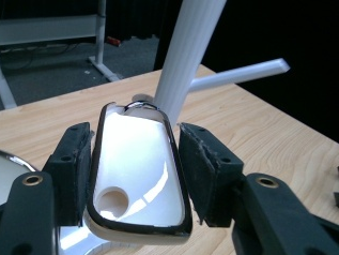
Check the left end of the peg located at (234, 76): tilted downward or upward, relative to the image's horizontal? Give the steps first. Ends: left (188, 86); right (288, 64)
Result: downward
